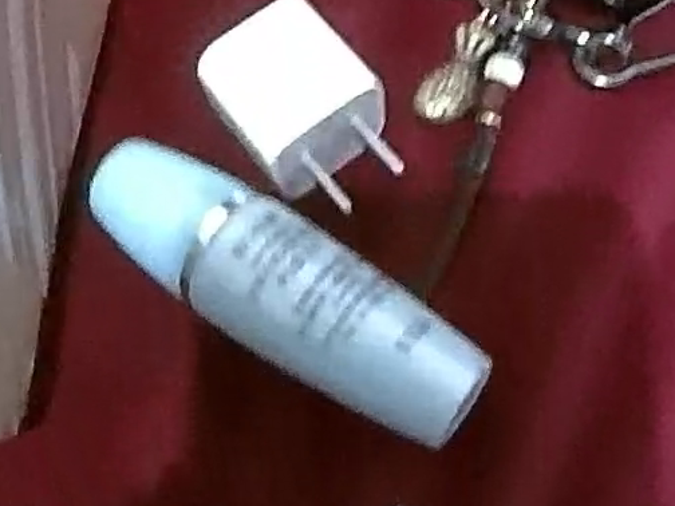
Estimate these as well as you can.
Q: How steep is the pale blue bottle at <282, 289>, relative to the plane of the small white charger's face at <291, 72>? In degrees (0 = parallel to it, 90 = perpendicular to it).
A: 2°.
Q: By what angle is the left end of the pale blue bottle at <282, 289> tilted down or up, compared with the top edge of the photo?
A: Up by 35°.
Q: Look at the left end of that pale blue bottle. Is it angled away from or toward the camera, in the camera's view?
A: Away.
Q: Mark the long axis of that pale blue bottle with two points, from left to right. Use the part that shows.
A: <102, 159> and <467, 416>
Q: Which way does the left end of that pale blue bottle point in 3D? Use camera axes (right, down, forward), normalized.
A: (-0.80, -0.53, 0.29)
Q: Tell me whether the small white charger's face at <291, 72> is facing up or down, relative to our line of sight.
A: Up.
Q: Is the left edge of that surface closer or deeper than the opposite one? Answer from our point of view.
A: Deeper.
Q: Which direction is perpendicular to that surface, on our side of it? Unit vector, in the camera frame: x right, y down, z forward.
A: (-0.11, -0.29, -0.95)
